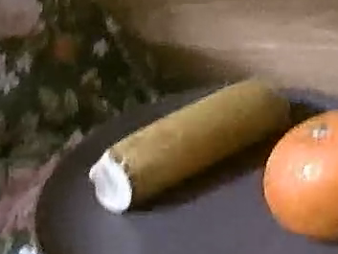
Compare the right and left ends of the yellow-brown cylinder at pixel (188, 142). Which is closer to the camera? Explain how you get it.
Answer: Ends: left (93, 195); right (284, 93)
Axis, right to left (right, down, forward): (-0.85, 0.43, -0.30)
Result: the left end
